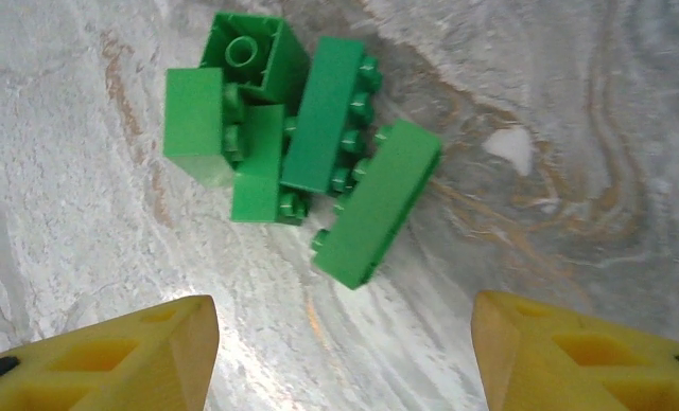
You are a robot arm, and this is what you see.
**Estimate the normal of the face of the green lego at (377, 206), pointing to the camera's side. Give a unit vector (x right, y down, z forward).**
[-0.19, -0.05, -0.98]

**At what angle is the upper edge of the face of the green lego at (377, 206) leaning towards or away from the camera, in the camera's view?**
away by 3°

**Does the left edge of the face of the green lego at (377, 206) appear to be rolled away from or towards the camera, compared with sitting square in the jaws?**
away

